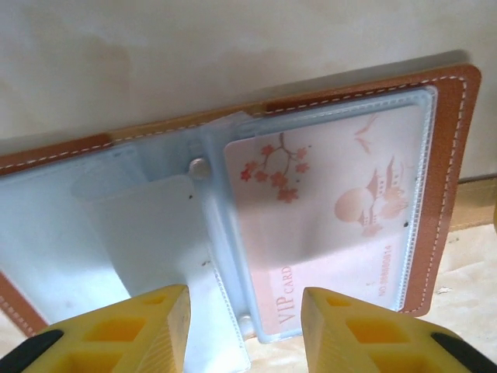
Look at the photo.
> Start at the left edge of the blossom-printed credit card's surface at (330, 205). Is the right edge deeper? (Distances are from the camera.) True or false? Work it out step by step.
Normal (right, down, forward): [0.14, 0.50, -0.86]
Result: True
